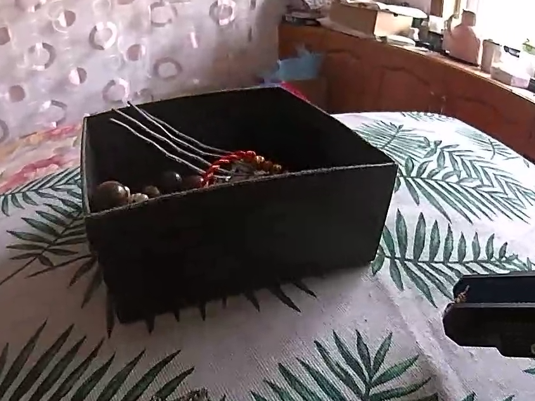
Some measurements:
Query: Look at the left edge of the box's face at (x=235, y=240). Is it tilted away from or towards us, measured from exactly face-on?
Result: Towards us
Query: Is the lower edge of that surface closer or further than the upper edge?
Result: Further
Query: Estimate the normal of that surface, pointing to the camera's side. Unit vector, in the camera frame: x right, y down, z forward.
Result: (0.38, 0.50, -0.78)
